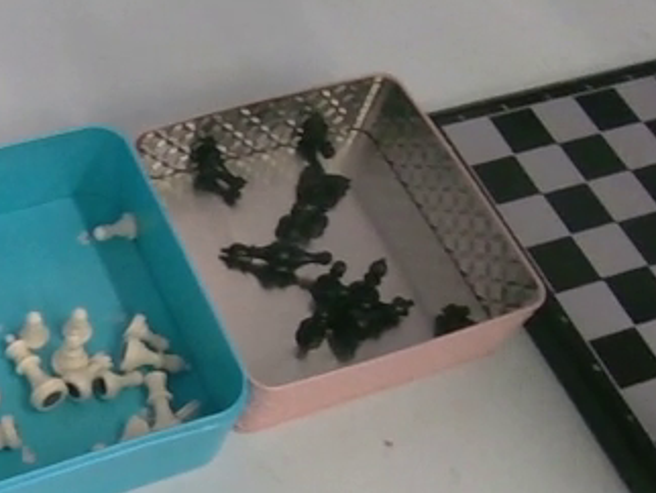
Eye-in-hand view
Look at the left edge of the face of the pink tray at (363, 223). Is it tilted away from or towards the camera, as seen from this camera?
towards
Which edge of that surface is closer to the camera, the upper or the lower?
lower
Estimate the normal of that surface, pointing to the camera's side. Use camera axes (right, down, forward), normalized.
[0.28, -0.60, -0.75]
